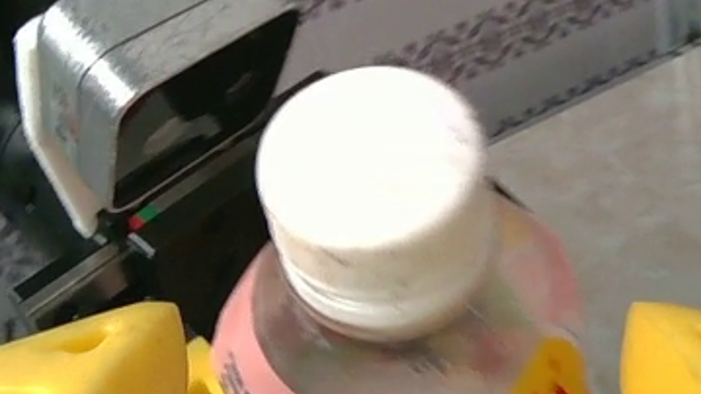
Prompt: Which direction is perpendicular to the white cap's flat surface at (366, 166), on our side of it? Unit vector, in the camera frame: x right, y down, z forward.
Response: x=-0.12, y=-0.45, z=-0.88

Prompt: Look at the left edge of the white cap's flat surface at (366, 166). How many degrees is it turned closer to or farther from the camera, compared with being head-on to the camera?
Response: Farther by 7 degrees

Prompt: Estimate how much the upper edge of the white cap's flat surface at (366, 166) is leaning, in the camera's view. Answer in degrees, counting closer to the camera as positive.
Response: -29

